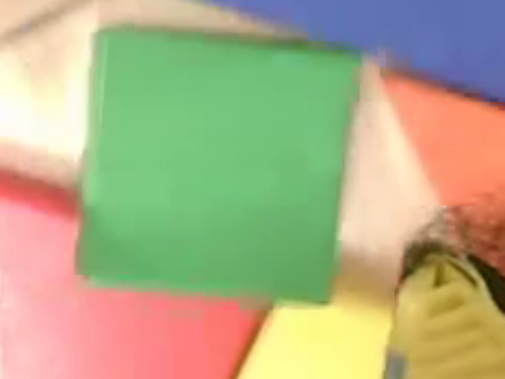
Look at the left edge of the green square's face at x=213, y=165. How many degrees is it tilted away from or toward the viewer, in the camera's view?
Toward by 7 degrees

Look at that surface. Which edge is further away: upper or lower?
Lower

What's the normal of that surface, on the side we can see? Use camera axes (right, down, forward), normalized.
x=0.15, y=0.35, z=-0.92

